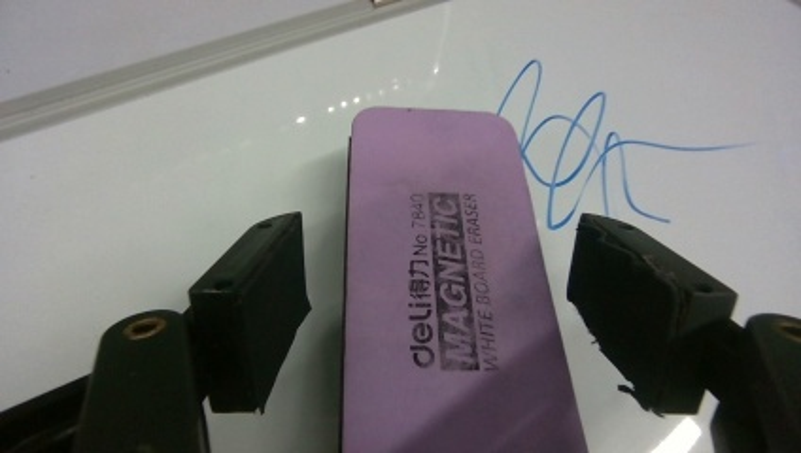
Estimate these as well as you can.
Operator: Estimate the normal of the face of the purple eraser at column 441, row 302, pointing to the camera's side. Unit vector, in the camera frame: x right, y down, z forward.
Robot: x=0.06, y=-0.50, z=-0.86
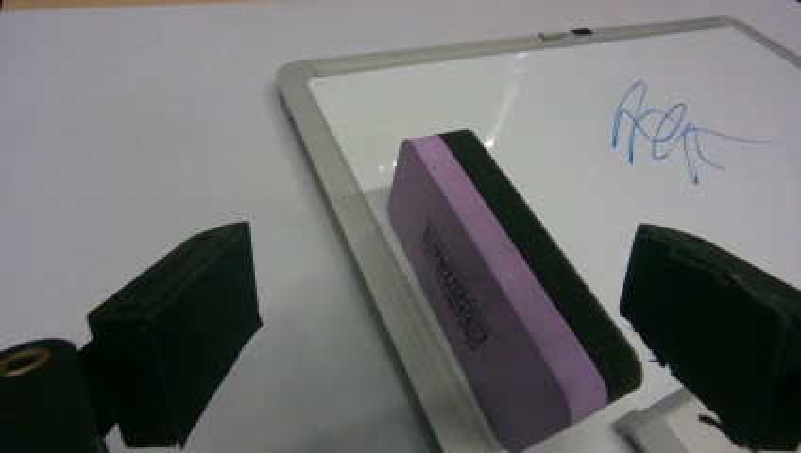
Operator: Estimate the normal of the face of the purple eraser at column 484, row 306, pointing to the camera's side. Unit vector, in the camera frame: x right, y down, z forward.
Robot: x=-0.90, y=0.19, z=-0.39
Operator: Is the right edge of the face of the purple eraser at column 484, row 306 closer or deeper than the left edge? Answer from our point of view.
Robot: closer
